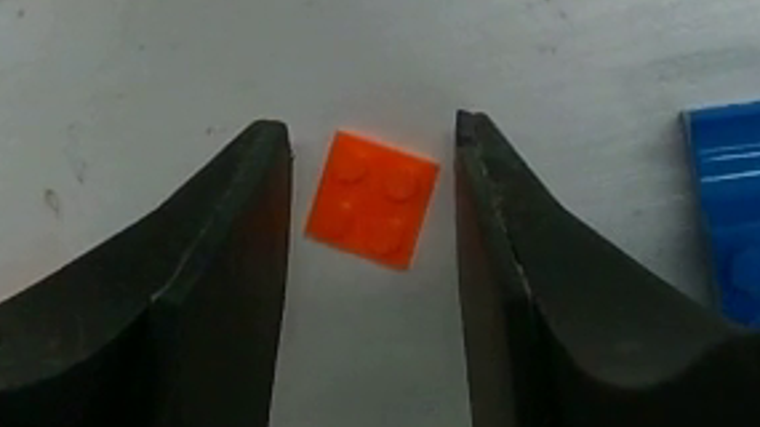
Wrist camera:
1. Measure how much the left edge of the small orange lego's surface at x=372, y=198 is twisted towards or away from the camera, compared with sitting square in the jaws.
12° away from the camera
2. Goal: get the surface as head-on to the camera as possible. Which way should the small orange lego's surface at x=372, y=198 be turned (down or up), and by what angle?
turn it 4° up
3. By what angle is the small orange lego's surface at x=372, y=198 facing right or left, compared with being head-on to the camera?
14° left
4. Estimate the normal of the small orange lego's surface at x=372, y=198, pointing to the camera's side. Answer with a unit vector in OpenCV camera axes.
(-0.24, 0.08, -0.97)
